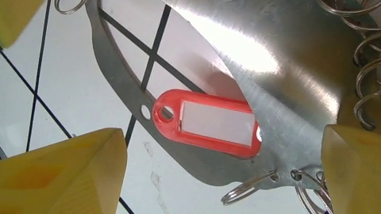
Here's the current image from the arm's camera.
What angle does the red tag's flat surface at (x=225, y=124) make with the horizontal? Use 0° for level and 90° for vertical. 15 degrees
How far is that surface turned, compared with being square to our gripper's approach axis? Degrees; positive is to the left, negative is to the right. 21
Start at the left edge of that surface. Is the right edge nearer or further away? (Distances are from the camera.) Nearer
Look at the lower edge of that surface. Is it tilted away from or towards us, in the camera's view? Away from us
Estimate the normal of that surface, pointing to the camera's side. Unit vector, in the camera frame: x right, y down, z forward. x=-0.42, y=0.37, z=-0.83
